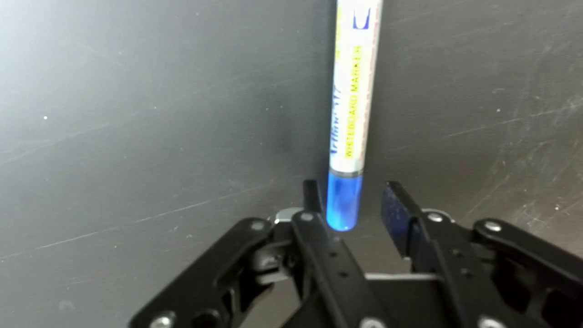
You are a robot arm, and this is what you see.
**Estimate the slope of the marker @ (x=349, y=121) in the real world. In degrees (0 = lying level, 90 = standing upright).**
0°

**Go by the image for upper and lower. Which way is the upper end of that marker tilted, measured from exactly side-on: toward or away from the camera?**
toward

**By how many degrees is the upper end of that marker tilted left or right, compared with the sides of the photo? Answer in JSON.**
{"direction": "right", "degrees": 5}

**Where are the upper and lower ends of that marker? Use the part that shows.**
(x=361, y=0) and (x=339, y=230)

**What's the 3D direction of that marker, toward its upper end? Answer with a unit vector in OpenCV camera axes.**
[0.01, -0.89, -0.46]

